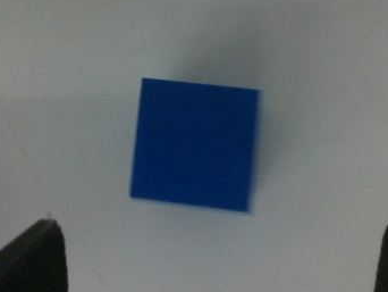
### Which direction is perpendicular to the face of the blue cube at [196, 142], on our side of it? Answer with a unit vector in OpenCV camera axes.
[-0.11, -0.03, -0.99]

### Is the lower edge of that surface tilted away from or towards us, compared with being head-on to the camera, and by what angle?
2 deg towards us

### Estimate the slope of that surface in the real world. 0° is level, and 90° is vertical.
1 deg

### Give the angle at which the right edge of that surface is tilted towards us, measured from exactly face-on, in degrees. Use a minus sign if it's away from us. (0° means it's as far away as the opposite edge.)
6

